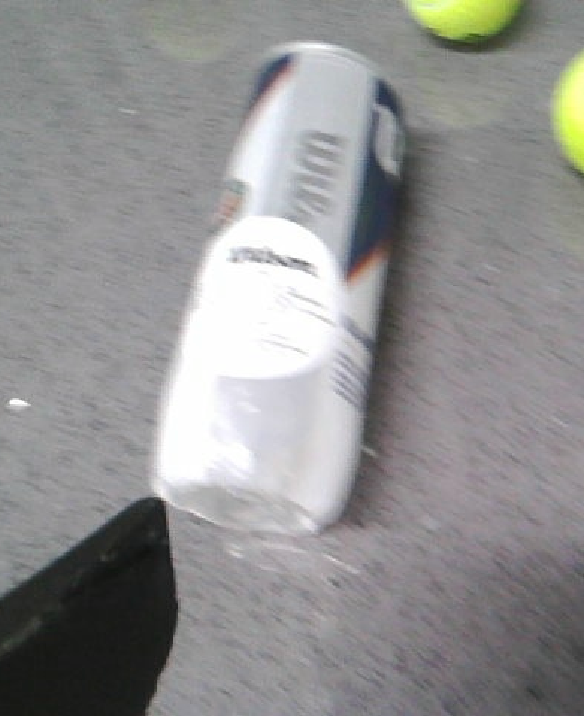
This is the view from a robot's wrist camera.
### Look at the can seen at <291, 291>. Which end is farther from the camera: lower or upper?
the upper end

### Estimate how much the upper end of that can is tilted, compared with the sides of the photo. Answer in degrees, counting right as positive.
8

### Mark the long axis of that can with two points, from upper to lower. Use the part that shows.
<324, 44> and <257, 531>

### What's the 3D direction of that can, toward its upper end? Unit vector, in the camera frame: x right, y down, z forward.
(0.12, -0.91, 0.41)

